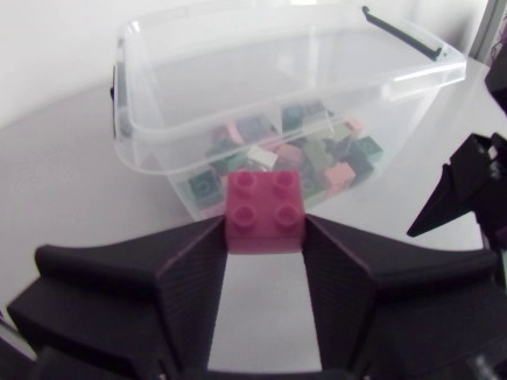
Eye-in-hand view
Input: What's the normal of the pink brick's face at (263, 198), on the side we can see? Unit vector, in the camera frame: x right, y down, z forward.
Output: x=-0.04, y=-0.37, z=-0.93
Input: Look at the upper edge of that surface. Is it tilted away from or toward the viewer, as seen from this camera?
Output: Away.
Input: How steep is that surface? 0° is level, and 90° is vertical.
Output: 13 deg.
